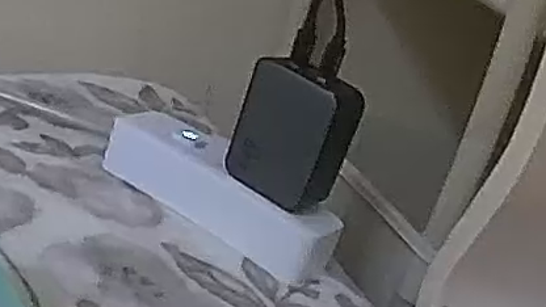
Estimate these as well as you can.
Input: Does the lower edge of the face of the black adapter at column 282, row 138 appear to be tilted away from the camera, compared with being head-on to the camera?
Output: Yes
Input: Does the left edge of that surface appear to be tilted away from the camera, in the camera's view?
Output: Yes
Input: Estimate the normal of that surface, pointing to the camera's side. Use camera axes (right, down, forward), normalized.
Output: (-0.34, 0.21, -0.92)
